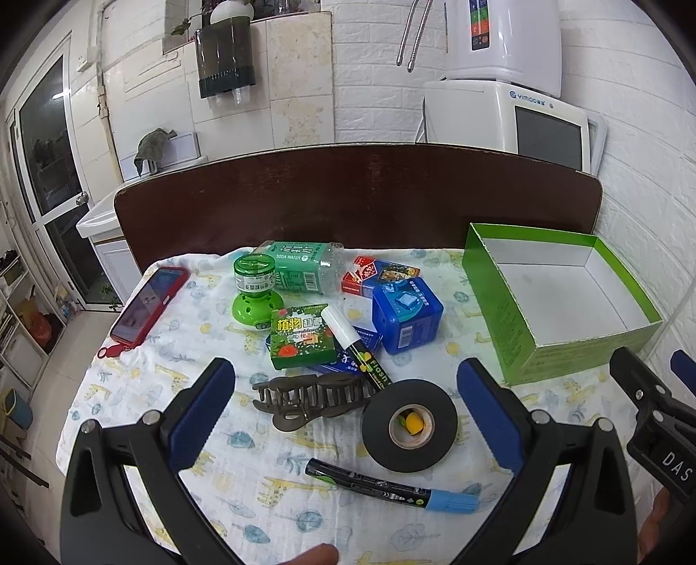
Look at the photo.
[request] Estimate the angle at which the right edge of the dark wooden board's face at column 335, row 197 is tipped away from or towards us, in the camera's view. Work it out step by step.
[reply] Normal (right, down, forward): [-0.02, 0.62, -0.78]
Result: towards us by 4°
